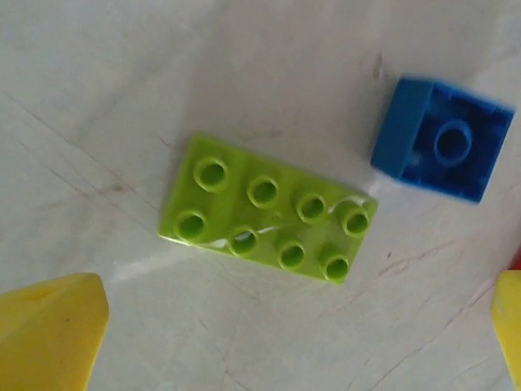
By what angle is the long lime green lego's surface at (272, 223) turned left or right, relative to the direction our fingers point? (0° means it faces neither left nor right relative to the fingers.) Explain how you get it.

Normal (right, down, forward): (0.23, 0.28, -0.93)
Fingers: (0.07, -0.56, 0.83)
Result: 18 degrees right

